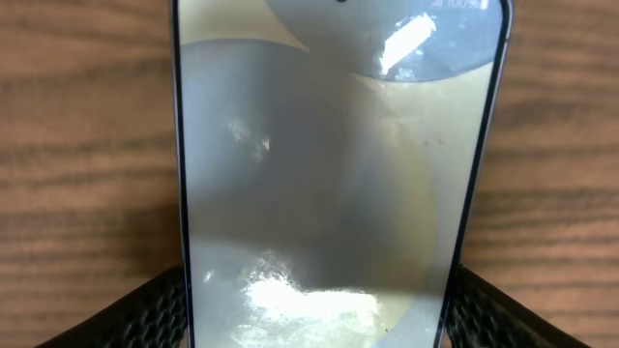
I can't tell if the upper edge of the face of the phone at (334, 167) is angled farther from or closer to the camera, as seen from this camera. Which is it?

closer

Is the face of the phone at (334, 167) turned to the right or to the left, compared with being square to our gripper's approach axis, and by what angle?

1 degree right

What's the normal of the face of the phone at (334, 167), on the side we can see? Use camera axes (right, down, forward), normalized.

(0.02, 0.23, -0.97)

